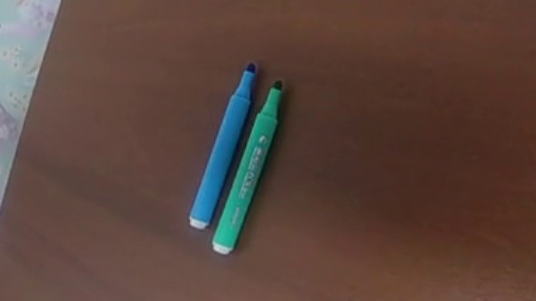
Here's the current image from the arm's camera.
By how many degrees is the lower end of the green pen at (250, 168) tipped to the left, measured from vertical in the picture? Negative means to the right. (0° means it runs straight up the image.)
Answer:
19
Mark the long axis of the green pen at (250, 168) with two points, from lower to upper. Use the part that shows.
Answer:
(220, 254) and (278, 82)
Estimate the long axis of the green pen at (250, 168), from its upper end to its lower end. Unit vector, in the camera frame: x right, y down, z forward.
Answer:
x=-0.32, y=0.95, z=-0.01
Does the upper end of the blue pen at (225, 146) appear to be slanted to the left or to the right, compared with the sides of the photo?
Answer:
Right.
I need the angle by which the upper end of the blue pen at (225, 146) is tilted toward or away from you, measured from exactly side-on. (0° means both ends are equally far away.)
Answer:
Away by 1°.
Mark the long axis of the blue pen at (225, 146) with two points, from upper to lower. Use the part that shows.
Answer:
(253, 64) and (196, 228)
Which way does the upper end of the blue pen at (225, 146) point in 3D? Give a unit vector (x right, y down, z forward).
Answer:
x=0.33, y=-0.94, z=0.03
